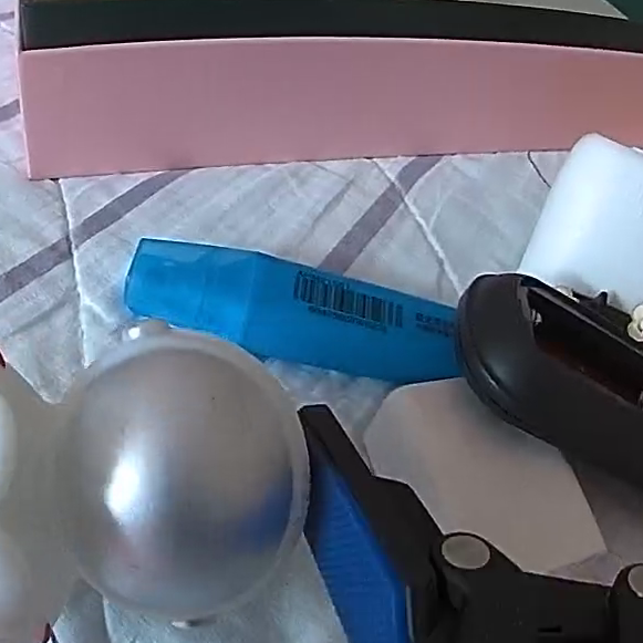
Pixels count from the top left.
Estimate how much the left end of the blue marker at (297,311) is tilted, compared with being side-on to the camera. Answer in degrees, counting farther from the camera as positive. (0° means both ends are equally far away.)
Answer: -7
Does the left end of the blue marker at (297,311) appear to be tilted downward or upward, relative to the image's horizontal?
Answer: upward
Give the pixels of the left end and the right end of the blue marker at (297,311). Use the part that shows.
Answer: (129,265) and (464,356)
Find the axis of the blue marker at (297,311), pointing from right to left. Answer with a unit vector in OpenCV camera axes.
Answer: (-0.95, -0.26, -0.15)
